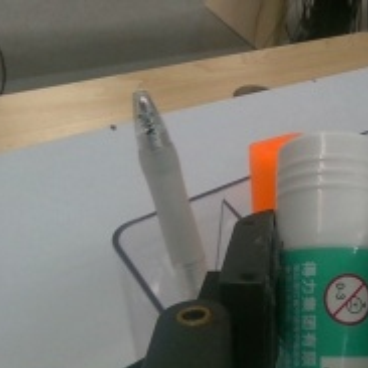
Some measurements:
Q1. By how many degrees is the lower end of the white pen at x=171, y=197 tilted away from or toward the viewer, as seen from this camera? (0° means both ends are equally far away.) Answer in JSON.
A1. {"direction": "away", "degrees": 20}

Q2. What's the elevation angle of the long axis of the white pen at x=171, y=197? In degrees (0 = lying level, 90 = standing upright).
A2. 62 degrees

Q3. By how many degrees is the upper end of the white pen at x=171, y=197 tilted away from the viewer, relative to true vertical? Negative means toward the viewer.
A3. 24

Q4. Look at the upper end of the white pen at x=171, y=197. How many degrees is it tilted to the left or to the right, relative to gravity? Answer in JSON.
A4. {"direction": "left", "degrees": 17}

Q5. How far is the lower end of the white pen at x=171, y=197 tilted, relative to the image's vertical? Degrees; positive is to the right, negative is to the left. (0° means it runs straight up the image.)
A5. 18

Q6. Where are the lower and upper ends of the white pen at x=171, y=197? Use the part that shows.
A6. x=203, y=294 and x=136, y=91

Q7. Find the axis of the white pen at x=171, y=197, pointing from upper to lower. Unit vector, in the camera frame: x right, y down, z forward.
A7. [0.27, 0.92, 0.30]

